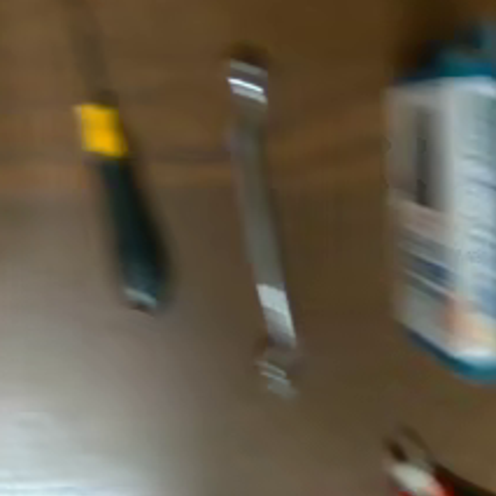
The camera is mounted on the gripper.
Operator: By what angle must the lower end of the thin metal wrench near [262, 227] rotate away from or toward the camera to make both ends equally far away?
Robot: turn it 8 deg toward the camera
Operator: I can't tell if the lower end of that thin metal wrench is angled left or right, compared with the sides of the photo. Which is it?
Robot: right
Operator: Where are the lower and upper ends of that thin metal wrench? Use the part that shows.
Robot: [287, 397] and [237, 56]
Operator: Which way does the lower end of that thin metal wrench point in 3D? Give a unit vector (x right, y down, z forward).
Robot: [0.15, 0.98, 0.16]
